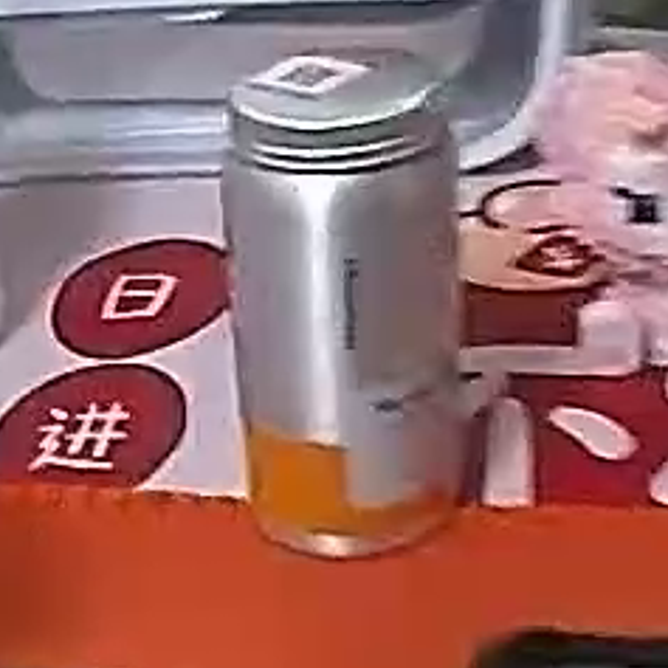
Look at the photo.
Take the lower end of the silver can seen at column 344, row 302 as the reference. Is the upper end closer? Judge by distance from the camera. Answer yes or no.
yes
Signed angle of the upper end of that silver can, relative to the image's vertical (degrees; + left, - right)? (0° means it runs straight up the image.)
2
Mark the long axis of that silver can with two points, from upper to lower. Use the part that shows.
column 339, row 51 and column 356, row 554
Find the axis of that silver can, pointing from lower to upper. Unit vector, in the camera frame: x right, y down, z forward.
(-0.05, -0.90, -0.44)
